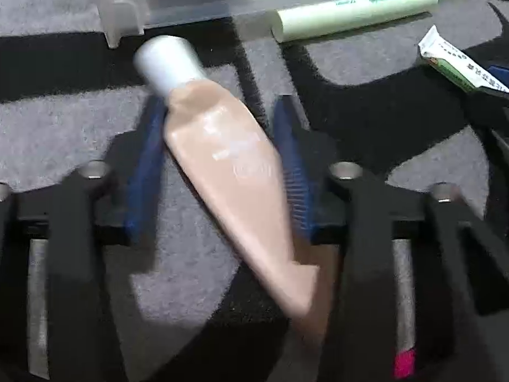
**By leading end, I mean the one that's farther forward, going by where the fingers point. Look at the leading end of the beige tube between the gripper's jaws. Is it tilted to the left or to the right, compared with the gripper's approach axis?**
left

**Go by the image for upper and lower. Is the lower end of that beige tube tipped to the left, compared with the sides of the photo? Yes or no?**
no

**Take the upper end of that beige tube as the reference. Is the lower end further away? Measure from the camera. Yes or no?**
no

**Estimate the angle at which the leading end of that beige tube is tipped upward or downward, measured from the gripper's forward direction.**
32 degrees up

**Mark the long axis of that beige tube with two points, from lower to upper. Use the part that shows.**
(x=333, y=333) and (x=157, y=36)

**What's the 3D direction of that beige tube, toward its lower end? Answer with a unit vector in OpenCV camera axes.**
x=0.50, y=0.85, z=-0.16

